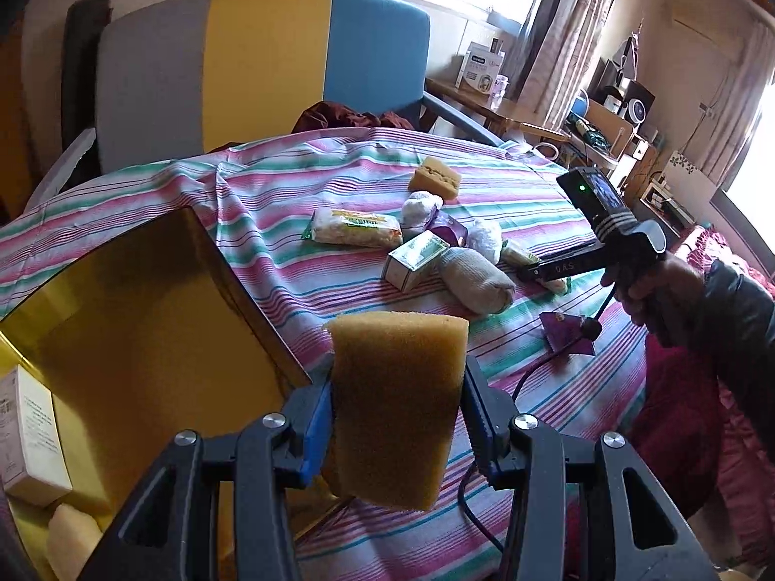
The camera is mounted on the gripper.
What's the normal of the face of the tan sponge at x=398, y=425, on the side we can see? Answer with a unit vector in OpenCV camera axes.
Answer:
x=-0.15, y=0.06, z=-0.99
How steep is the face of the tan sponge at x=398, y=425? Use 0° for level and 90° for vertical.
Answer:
48 deg
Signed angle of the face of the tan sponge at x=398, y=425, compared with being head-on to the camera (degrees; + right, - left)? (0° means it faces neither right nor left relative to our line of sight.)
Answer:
-8
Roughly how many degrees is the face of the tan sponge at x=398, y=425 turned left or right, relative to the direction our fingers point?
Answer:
8 deg left
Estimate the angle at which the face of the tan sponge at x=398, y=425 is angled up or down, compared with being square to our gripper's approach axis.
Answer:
14 deg up
